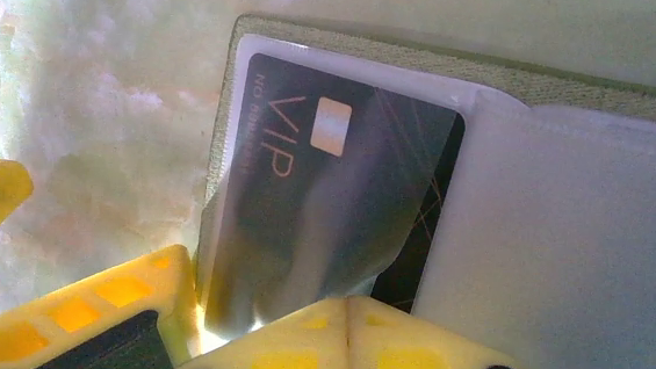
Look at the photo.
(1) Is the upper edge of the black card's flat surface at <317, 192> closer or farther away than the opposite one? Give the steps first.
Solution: Normal (right, down, forward): x=-0.57, y=0.15, z=-0.81
Result: closer
